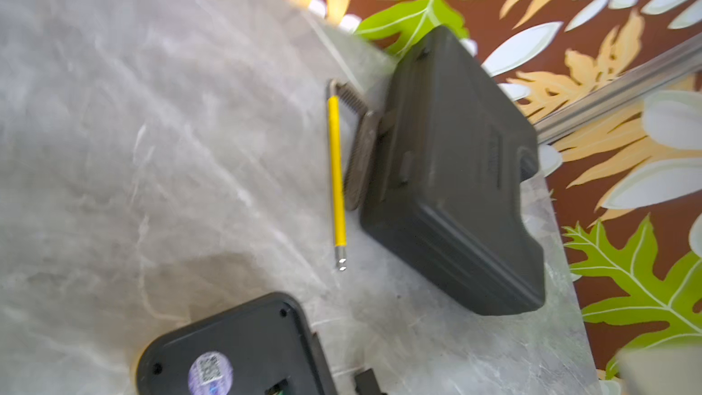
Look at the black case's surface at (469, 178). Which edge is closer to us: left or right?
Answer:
left
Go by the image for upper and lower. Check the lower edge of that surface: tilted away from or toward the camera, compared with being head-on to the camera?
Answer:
toward
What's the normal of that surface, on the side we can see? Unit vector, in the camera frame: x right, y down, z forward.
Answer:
[0.66, -0.39, -0.65]
